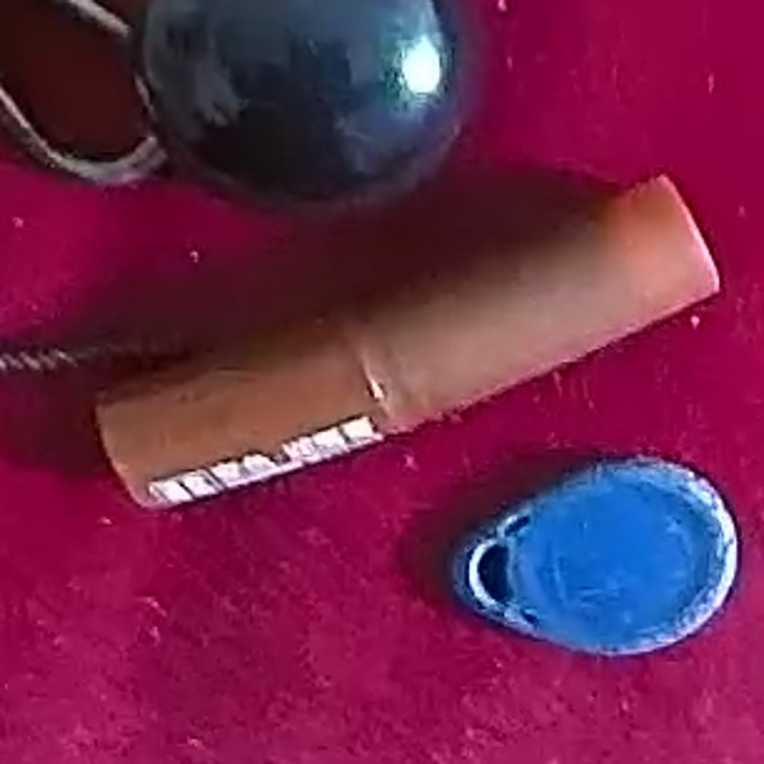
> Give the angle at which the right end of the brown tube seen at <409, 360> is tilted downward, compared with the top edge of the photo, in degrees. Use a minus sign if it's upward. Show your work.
Ends: right <700, 235>; left <108, 460>
Result: -21
